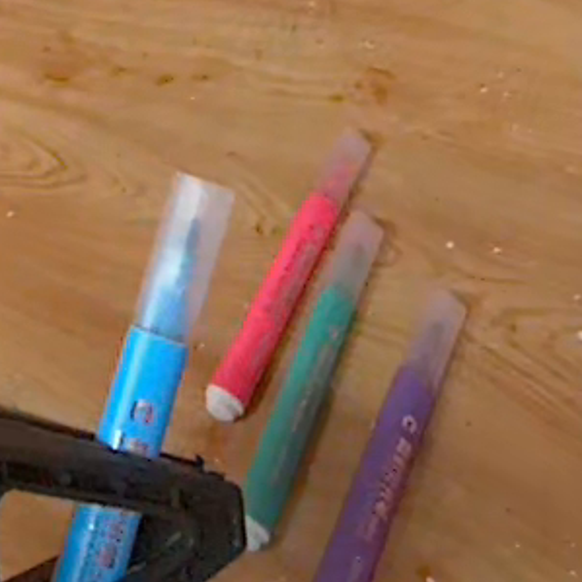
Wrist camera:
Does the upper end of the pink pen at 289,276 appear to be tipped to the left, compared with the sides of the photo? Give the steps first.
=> Ends: upper 362,133; lower 216,420
Result: no
